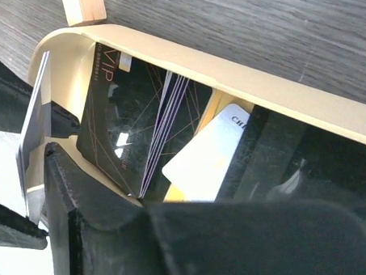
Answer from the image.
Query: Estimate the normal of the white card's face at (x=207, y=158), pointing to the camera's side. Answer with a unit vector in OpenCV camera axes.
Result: (-0.41, 0.30, -0.86)
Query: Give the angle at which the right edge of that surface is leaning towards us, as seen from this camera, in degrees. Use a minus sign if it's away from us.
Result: 23
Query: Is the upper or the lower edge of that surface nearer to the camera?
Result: the upper edge
